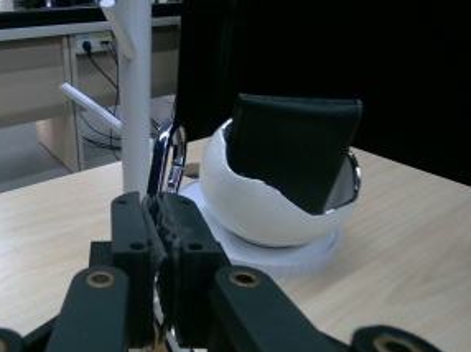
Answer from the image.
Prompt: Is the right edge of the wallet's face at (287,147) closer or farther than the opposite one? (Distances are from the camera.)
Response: farther

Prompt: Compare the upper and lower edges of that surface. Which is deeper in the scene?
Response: lower

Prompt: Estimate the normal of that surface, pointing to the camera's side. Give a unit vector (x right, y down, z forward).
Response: (0.09, 0.38, -0.92)

